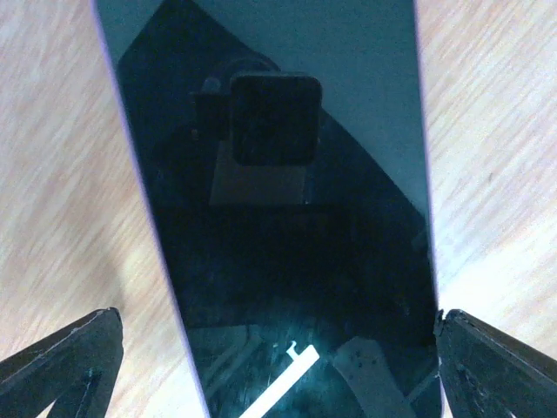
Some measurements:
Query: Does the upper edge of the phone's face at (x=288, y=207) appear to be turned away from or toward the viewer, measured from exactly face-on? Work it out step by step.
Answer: Normal (right, down, forward): (0.04, 0.24, -0.97)
Result: Toward
